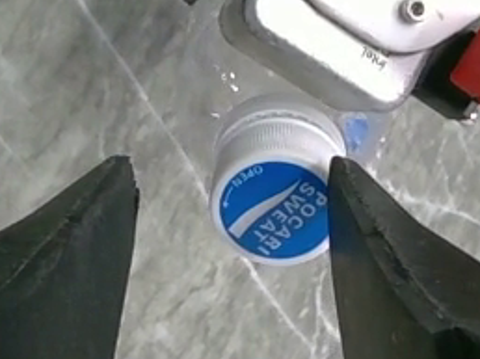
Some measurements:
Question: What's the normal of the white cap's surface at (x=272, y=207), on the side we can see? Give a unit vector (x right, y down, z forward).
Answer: (-0.04, 0.57, -0.82)

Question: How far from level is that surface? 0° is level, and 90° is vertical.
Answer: 32 degrees.

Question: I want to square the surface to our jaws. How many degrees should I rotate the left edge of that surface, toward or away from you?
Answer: Turn it 1 degree toward me.

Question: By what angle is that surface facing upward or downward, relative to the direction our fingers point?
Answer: 23 degrees up.

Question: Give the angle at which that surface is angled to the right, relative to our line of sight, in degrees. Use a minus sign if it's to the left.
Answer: 0

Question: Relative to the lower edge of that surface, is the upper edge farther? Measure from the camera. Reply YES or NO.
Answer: NO

